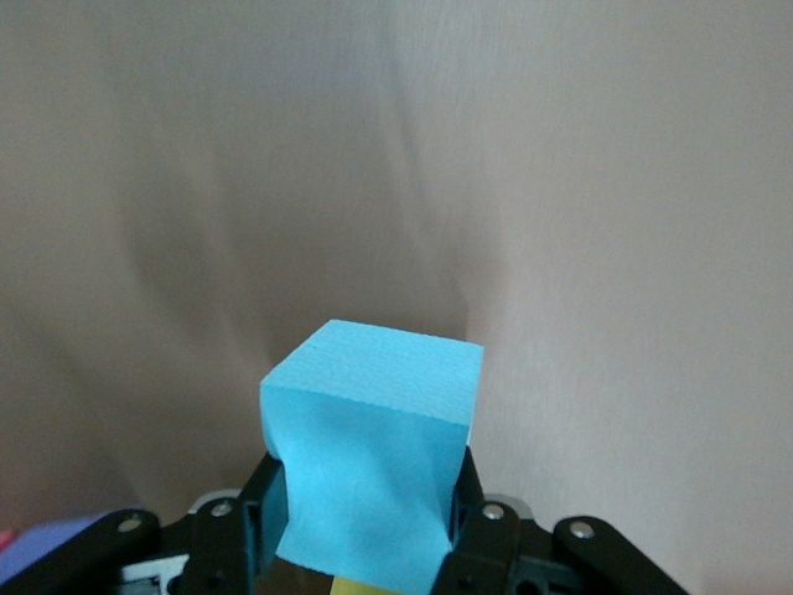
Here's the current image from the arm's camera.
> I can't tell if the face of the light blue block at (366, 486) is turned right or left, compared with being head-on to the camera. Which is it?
left
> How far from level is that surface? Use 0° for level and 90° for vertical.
8 deg
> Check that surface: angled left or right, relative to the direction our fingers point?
left
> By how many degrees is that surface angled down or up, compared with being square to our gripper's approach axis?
10 deg down
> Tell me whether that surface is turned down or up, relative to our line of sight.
down
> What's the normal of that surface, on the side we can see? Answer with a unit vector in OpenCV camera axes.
[-0.20, 0.24, -0.95]
